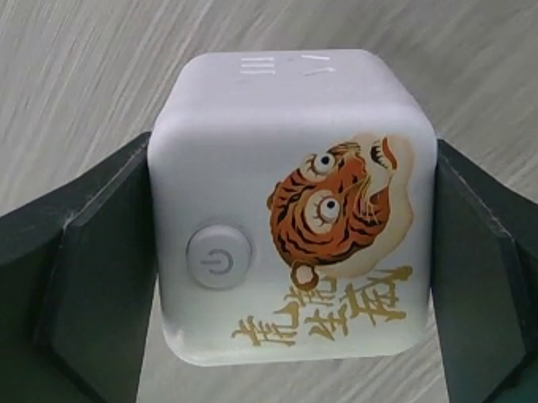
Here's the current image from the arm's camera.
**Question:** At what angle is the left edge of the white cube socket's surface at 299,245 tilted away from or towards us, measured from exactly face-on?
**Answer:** 3 degrees towards

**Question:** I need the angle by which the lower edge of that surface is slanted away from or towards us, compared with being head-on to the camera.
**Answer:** 25 degrees away

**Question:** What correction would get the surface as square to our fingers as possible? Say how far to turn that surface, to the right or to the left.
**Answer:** Turn it 5 degrees left

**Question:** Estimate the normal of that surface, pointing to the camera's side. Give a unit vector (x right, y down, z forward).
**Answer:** x=0.00, y=0.35, z=-0.94

